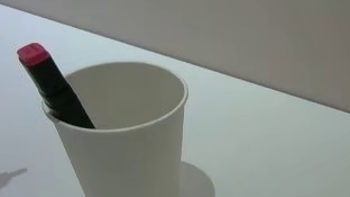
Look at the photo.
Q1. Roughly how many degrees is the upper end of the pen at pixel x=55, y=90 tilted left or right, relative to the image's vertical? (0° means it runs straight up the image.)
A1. left by 34°

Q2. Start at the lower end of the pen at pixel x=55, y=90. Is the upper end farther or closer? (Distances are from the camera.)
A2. closer

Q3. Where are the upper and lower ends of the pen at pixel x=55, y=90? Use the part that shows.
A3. x=25, y=45 and x=84, y=132

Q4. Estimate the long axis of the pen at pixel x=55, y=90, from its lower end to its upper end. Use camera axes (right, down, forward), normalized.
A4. [-0.29, -0.72, -0.63]

